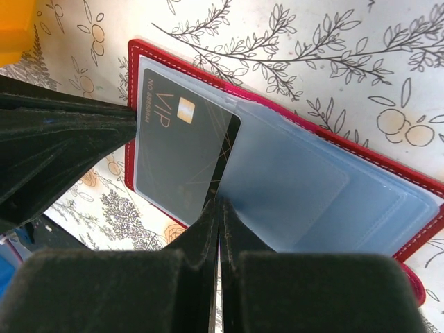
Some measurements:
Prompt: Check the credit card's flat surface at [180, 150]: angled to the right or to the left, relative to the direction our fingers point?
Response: Left.

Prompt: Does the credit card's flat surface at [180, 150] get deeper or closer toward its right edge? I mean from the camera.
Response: Closer.

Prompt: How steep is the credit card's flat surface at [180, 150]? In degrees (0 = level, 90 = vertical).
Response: 3°.

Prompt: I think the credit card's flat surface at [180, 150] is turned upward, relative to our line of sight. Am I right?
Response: Nope.

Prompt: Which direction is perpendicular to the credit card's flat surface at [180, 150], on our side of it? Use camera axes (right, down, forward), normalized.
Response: (-0.52, 0.41, -0.75)

